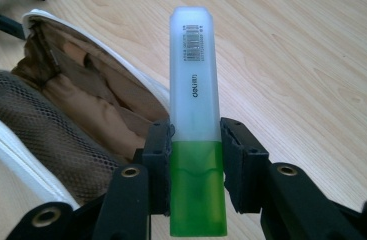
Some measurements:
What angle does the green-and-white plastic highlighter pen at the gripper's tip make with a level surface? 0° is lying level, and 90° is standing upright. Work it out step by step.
Ends: lower [199, 236]; upper [192, 6]
Axis, upper to lower (right, down, forward): [0.01, 0.95, -0.31]
Up: [0.01, -0.40, -0.92]
Result: 6 deg
